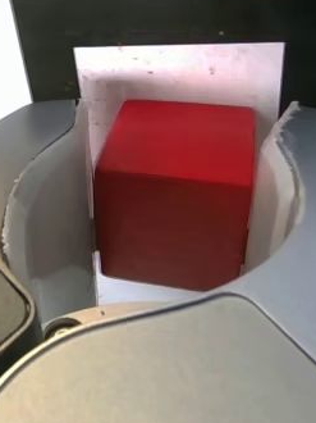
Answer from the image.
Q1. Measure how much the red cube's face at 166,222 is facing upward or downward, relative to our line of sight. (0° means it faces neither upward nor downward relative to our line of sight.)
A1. 35 deg down.

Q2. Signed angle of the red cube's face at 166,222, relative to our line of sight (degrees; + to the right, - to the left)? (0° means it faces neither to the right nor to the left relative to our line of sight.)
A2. -11

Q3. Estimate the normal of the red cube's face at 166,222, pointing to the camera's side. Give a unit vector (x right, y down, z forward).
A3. (-0.17, 0.55, -0.82)

